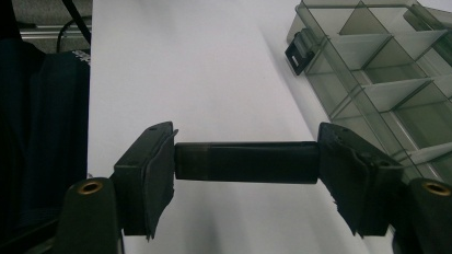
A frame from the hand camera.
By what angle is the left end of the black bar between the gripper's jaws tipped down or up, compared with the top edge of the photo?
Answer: 0°
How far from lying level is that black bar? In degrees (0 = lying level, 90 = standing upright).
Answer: 14°
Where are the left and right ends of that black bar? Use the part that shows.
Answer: (175, 163) and (319, 163)
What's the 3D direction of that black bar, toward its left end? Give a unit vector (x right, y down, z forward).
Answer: x=-1.00, y=0.01, z=0.10
